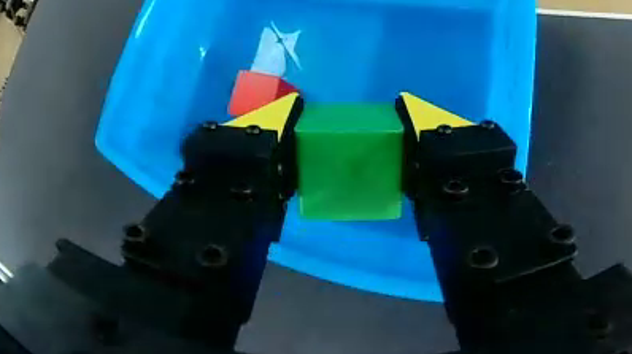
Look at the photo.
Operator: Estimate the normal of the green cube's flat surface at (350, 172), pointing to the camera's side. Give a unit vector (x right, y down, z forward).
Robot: (-0.07, 0.41, -0.91)
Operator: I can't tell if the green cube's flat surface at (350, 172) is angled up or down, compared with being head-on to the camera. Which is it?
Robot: Down.
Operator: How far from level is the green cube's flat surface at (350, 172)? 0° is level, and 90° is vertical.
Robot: 28 degrees.
